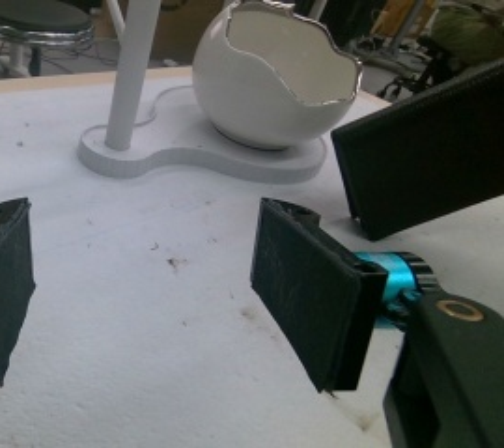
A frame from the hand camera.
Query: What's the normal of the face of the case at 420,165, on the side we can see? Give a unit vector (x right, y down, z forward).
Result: x=-0.06, y=0.40, z=-0.92
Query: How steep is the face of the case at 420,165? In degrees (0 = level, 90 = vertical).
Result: 81 degrees
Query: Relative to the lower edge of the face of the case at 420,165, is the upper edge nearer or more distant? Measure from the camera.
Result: Nearer
